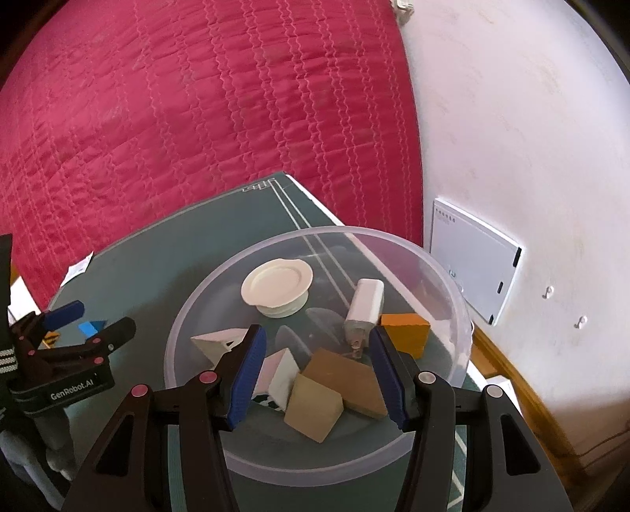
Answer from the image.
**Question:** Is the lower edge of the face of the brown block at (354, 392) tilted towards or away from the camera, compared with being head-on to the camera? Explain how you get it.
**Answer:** Normal (right, down, forward): (-0.11, -0.79, -0.60)
Result: towards the camera

